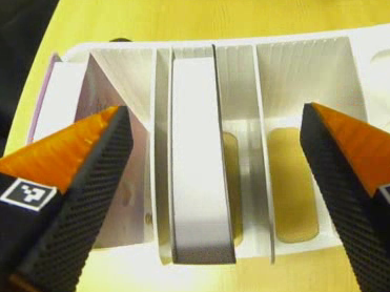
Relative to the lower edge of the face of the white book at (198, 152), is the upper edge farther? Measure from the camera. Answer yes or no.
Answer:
Yes.
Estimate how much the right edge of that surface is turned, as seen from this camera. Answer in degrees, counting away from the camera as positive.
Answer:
-6
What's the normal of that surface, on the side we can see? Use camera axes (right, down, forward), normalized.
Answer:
x=-0.11, y=-0.24, z=-0.96
